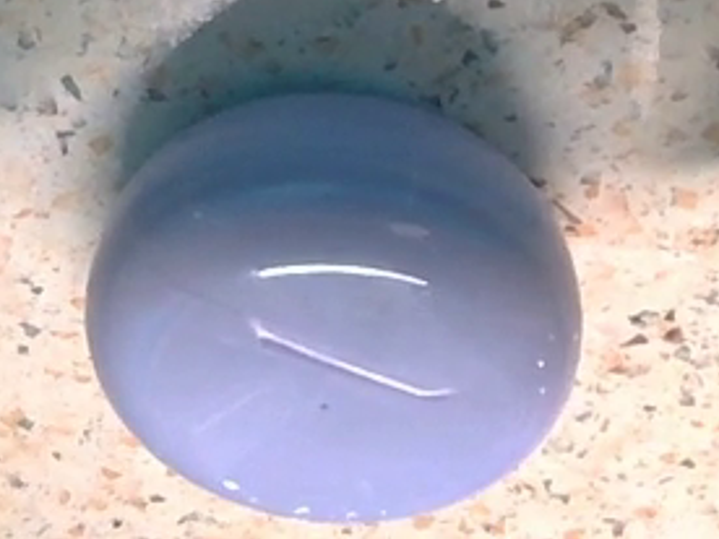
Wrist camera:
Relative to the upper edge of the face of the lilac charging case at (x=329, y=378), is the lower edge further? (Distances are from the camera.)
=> yes
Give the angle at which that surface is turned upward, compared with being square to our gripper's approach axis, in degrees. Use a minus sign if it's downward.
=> 4
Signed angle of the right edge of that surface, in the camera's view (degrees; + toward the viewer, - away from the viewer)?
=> 5
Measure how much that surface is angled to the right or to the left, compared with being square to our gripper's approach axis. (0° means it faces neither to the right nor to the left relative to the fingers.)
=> left by 4°
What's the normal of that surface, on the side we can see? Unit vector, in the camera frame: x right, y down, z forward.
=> [-0.04, 0.66, -0.75]
